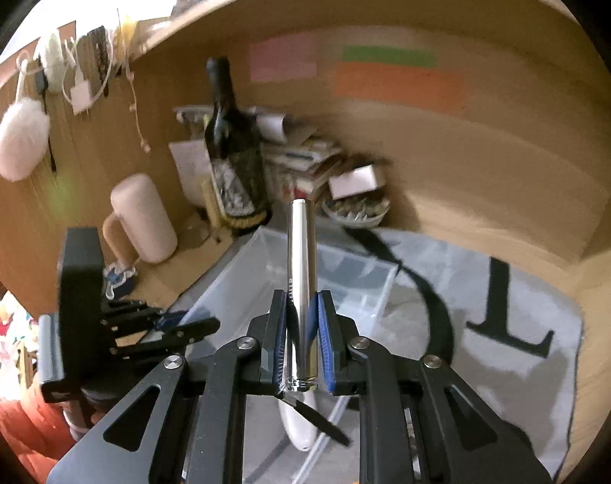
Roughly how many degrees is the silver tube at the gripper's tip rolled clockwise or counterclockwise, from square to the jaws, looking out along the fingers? 1° clockwise.
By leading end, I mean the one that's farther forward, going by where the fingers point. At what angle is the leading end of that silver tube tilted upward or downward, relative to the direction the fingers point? 55° upward.
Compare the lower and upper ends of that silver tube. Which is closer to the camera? The lower end.
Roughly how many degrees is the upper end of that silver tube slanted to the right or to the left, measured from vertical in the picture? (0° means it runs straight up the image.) 1° to the right.
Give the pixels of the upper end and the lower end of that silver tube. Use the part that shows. [303, 199] and [300, 391]
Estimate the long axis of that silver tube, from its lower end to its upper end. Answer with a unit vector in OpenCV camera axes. x=0.01, y=-0.94, z=0.34
